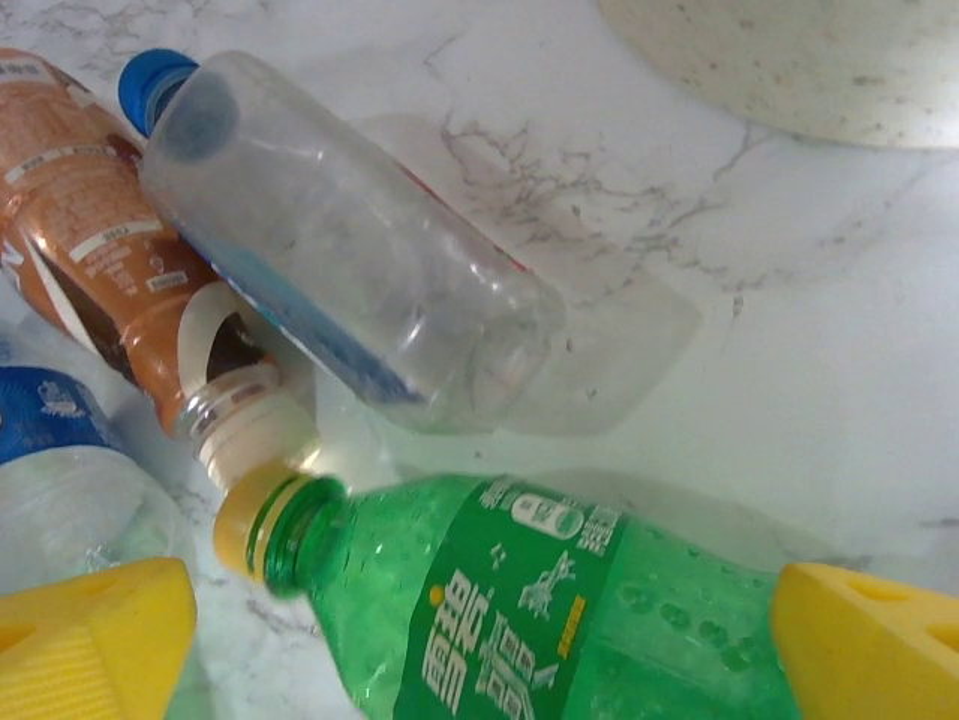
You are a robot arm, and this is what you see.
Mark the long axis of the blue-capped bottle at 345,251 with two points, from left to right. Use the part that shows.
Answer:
137,55 and 511,408
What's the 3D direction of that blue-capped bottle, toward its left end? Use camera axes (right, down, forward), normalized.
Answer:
[-0.69, -0.64, 0.32]
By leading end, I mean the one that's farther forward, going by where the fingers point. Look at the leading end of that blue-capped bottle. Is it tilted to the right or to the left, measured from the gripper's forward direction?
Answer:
To the left
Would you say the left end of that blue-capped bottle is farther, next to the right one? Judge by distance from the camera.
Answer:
Yes
